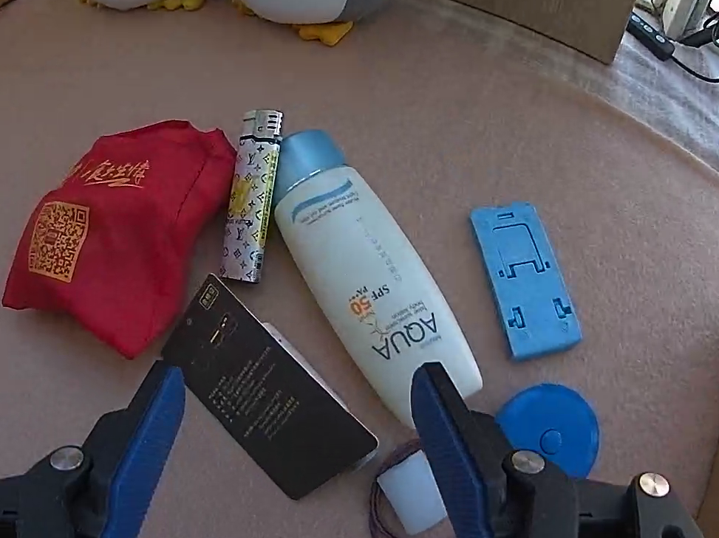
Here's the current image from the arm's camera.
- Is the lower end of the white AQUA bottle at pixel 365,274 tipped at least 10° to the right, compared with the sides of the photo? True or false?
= True
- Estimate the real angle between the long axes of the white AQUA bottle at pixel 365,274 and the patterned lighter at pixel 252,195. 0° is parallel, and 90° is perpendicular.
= 42°
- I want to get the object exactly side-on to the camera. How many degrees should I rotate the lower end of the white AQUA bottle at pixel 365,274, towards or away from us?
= Turn it away from us by 19°
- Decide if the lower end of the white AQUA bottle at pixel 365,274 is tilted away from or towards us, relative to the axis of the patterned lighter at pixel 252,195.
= Towards us
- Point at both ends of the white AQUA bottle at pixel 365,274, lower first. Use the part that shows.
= 449,408 and 278,142
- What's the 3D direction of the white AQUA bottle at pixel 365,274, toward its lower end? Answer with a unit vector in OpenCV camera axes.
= [0.51, 0.80, -0.31]
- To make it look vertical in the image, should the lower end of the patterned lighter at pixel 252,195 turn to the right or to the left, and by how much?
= Turn it to the right by 9°
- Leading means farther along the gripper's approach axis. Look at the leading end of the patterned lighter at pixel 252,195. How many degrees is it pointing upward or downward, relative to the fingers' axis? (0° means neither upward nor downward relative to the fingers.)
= Upward by 72°
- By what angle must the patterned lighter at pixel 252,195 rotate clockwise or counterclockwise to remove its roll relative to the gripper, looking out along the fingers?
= Turn it counterclockwise by 8°
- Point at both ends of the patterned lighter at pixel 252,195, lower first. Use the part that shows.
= 239,281 and 265,108
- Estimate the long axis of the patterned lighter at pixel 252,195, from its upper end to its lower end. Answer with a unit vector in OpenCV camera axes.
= [-0.13, 0.99, -0.04]
